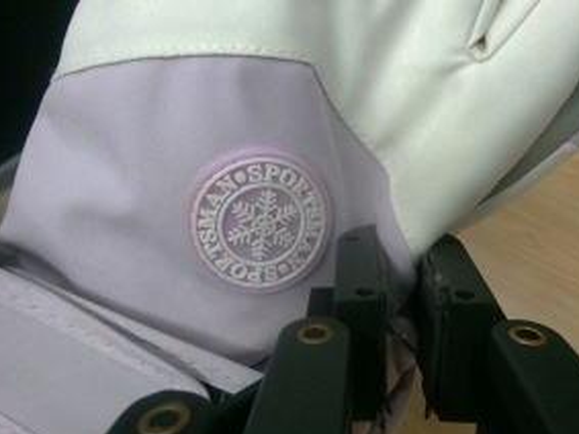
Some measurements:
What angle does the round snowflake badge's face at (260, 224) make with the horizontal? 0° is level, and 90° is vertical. 49 degrees
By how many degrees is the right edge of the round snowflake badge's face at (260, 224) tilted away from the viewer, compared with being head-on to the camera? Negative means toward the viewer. -4
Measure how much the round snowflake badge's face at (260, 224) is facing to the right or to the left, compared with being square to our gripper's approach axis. right by 7 degrees
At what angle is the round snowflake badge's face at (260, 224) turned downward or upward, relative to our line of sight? down by 11 degrees
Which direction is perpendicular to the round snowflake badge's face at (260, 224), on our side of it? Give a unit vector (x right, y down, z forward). [-0.01, 0.17, -0.98]
